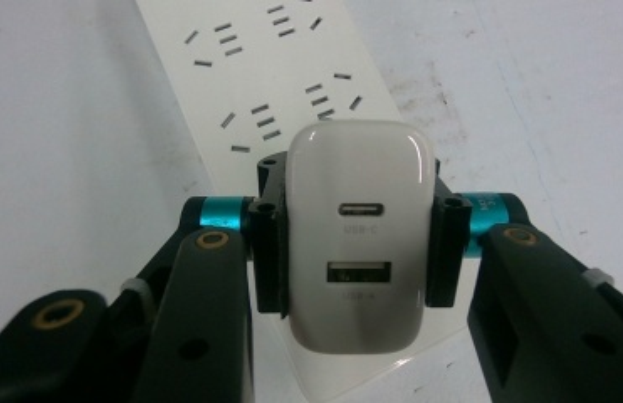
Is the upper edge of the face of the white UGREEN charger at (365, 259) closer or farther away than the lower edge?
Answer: Closer
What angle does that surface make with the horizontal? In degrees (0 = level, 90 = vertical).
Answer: 22 degrees
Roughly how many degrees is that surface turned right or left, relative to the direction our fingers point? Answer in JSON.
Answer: {"direction": "left", "degrees": 1}
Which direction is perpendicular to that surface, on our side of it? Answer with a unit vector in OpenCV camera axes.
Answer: (-0.03, 0.18, -0.98)
